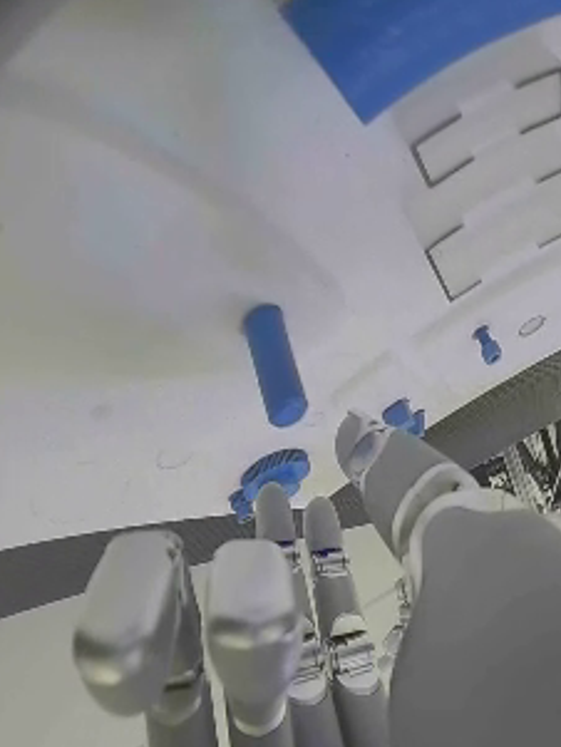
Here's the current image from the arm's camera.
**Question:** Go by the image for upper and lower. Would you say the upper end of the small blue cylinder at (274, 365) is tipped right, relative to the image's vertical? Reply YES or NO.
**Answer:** NO

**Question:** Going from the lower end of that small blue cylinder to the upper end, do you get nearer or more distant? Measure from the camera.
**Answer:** more distant

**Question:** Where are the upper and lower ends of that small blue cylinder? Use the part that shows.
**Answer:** (257, 306) and (292, 424)

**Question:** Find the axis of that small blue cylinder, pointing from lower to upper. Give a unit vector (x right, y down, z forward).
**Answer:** [-0.29, -0.77, 0.57]

